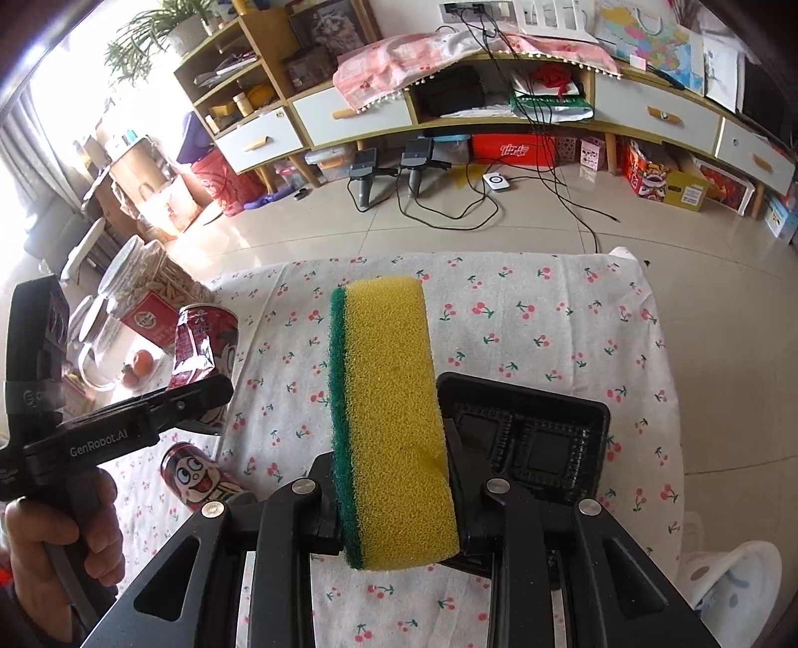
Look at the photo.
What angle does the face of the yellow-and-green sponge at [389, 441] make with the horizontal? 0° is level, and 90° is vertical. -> 13 degrees
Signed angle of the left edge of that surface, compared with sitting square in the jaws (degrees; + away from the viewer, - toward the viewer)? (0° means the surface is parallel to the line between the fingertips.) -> 2
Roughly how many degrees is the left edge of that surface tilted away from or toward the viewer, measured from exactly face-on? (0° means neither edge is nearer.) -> 4 degrees away from the viewer
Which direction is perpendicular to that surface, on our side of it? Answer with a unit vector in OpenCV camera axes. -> (-0.03, -0.48, -0.87)
